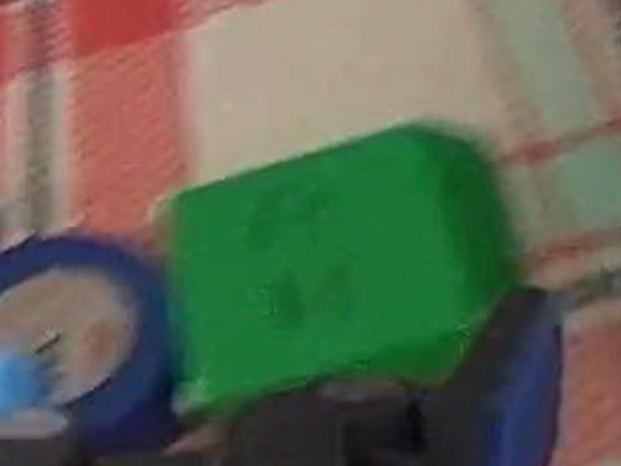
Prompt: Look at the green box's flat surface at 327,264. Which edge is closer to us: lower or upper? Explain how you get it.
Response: Normal (right, down, forward): (-0.26, -0.61, -0.75)
Result: The lower edge

